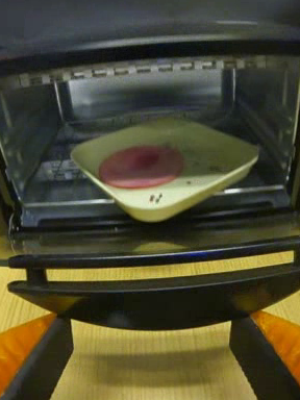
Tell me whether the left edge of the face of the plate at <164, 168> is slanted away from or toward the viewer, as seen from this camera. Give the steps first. Normal (right, down, forward): (-0.13, -0.66, -0.74)
Result: Away from the viewer.
